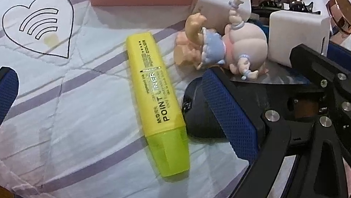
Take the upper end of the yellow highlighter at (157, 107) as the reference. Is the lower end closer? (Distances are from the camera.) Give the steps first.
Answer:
Ends: lower (175, 180); upper (137, 33)
Axis, upper to lower (right, down, forward): (0.29, 0.93, -0.22)
Result: yes
